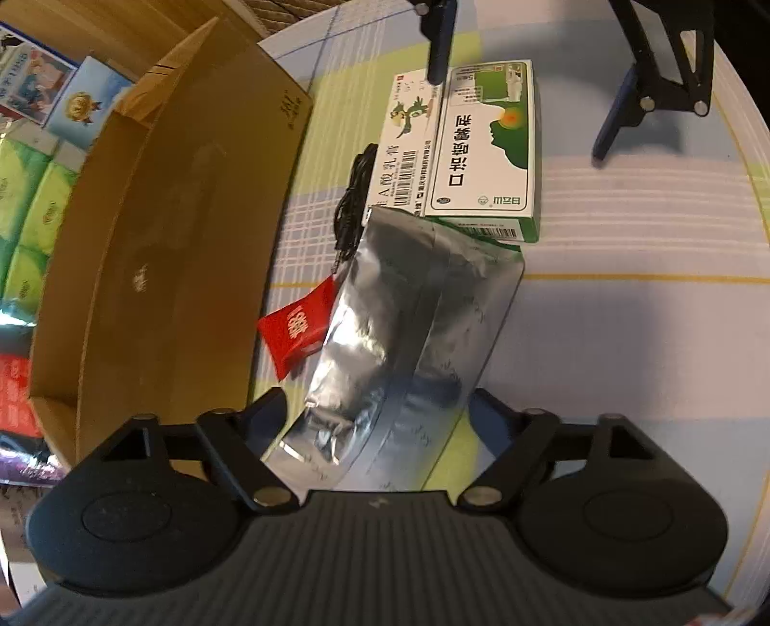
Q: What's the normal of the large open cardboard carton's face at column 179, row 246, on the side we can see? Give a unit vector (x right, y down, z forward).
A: [0.90, -0.09, -0.43]
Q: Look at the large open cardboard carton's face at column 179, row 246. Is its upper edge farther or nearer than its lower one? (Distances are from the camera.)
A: farther
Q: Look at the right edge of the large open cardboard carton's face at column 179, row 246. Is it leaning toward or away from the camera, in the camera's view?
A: away
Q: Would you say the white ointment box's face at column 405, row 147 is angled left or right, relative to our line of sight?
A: left
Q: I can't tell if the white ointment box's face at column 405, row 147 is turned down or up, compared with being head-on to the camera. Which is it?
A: up
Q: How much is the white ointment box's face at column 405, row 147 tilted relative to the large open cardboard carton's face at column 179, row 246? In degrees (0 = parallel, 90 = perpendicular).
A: 86 degrees
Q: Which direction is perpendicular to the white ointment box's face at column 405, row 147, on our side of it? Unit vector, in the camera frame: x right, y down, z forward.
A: [-0.51, -0.20, -0.84]
